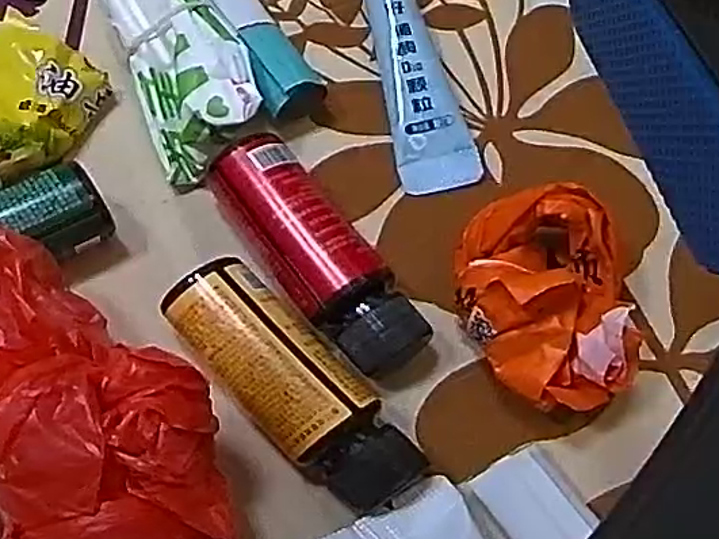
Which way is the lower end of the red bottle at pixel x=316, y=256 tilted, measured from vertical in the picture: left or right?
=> Right.
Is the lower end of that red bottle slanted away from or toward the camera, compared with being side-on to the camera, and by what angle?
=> 17 degrees toward the camera.
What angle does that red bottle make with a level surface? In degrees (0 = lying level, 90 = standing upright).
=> 3 degrees.
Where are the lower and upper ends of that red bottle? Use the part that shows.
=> x=402, y=363 and x=234, y=145
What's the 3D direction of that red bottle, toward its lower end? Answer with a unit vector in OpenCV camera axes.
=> (0.58, 0.78, -0.24)
